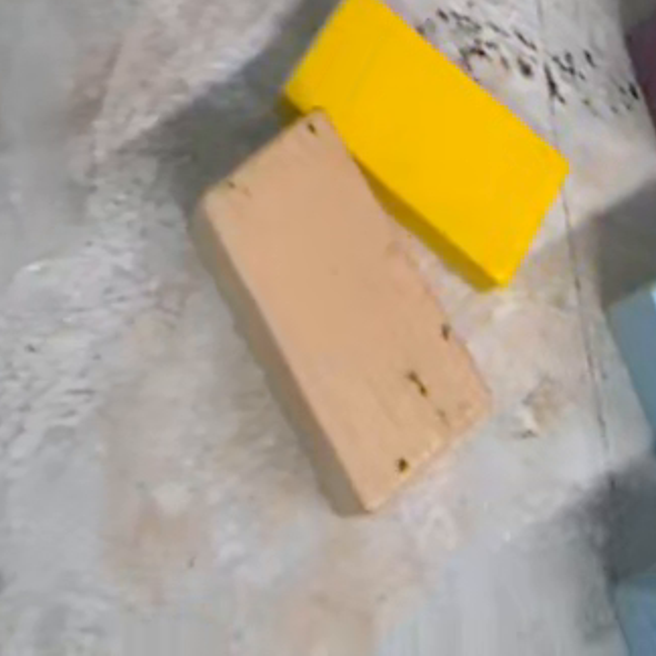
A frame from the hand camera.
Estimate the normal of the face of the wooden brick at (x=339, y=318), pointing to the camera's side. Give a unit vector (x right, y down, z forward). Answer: (0.12, -0.09, -0.99)
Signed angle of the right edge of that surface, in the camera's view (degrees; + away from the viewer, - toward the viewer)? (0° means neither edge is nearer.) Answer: 7
